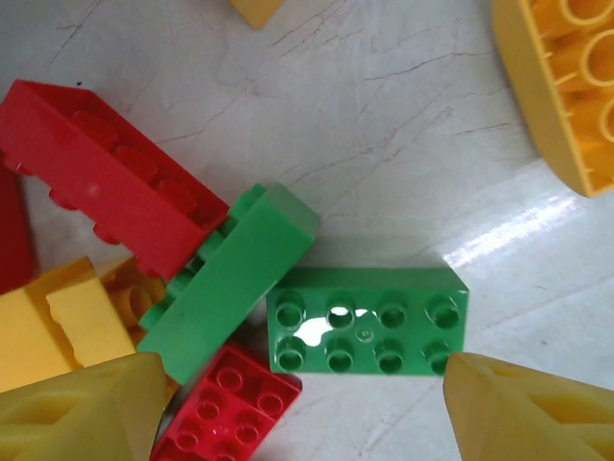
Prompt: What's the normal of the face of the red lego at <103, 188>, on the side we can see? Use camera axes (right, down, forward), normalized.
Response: [-0.03, 0.24, -0.97]

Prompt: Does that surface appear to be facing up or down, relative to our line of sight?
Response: Down.

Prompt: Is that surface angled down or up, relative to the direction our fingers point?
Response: Up.

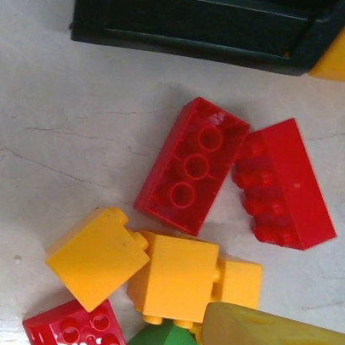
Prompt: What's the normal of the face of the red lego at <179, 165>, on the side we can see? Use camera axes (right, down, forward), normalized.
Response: [0.35, -0.11, -0.93]

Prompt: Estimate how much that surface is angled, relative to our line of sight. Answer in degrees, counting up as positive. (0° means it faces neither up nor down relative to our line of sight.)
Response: 8

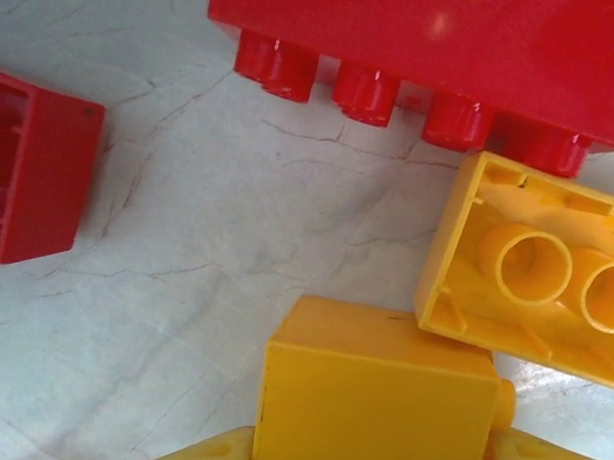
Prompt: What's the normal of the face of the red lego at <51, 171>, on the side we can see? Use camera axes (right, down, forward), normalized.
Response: [0.93, 0.36, -0.11]

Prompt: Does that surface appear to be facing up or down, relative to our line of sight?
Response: Down.

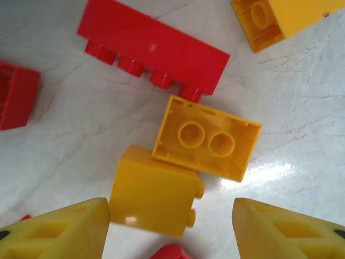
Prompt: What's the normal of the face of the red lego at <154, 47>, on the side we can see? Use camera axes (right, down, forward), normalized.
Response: [0.05, 0.15, -0.99]

